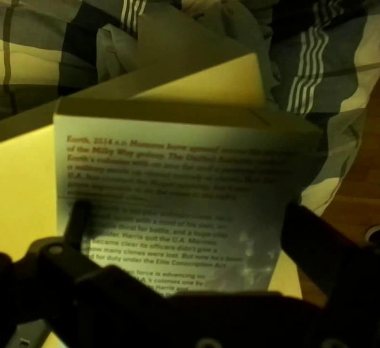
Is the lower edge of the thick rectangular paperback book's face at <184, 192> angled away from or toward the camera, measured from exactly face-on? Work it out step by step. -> Normal (right, down, forward): [0.12, 0.48, -0.87]
Result: away
